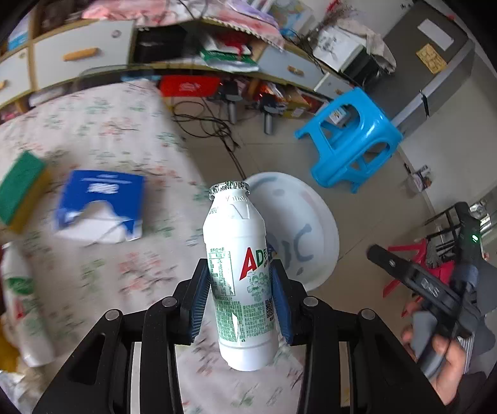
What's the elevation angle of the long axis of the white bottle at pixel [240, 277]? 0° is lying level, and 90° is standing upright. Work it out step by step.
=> Ends: lower [252, 371]; upper [230, 181]
Axis, upper to lower (right, down, forward): (0.12, 0.97, -0.20)
Up: (0.43, -0.44, -0.79)
Result: 13 degrees
